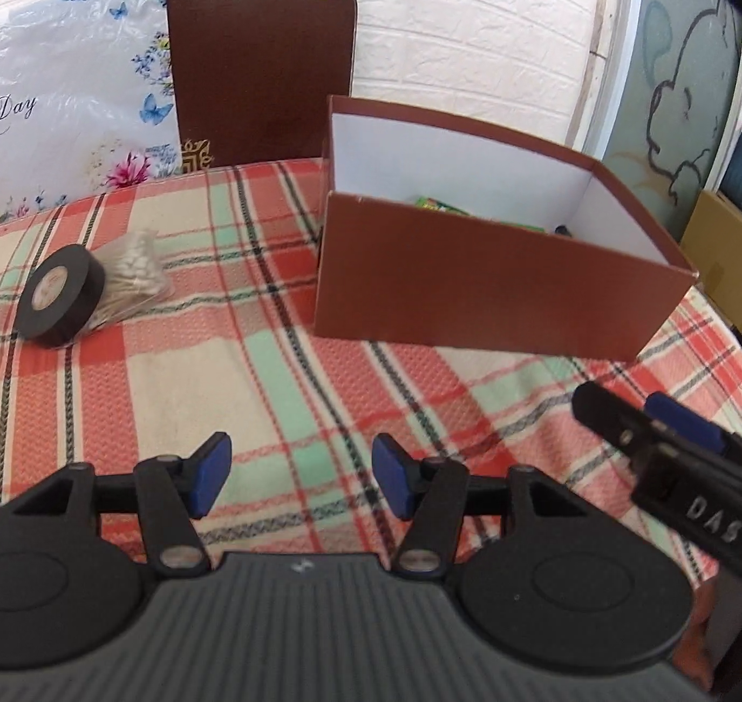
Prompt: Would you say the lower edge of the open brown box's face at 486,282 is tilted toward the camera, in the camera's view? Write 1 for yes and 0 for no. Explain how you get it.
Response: Normal (right, down, forward): x=0.03, y=0.82, z=-0.57
Result: 0

